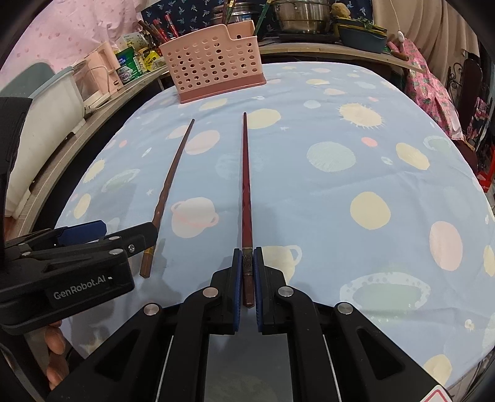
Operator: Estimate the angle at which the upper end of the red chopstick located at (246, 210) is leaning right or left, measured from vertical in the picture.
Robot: Left by 1 degree
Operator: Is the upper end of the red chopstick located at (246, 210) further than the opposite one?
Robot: Yes
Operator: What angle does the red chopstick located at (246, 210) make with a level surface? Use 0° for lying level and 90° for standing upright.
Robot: 1 degree
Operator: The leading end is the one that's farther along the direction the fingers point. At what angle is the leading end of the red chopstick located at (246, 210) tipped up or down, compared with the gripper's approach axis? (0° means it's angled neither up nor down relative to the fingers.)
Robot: Up by 38 degrees
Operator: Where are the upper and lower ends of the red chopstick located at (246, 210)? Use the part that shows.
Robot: (244, 112) and (248, 308)
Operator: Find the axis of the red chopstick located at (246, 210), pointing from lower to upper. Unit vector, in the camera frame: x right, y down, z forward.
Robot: [-0.02, -0.77, 0.63]
